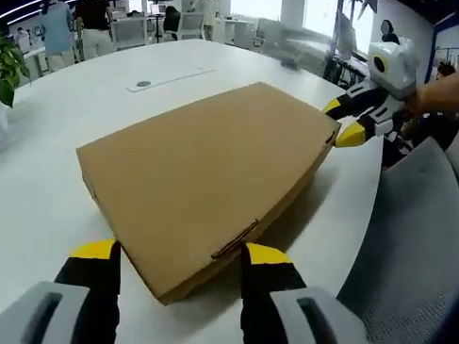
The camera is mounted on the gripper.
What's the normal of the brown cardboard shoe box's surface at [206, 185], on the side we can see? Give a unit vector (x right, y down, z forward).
x=0.16, y=-0.69, z=-0.71
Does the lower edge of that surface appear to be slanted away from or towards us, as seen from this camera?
towards
